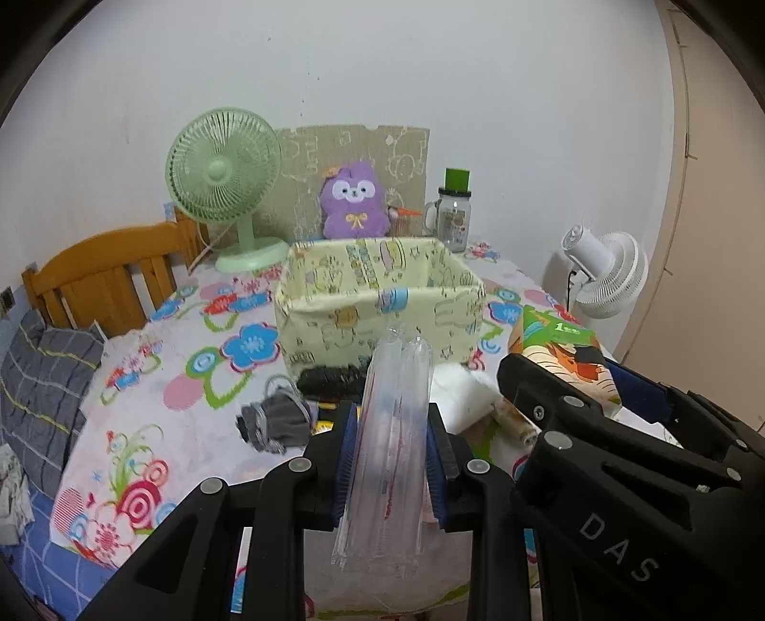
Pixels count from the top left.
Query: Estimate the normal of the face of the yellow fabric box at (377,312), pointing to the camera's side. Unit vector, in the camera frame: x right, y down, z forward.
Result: [0.17, 0.52, -0.84]
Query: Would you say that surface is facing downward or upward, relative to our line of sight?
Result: downward
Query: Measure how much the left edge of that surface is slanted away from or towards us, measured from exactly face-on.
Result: 10° towards us
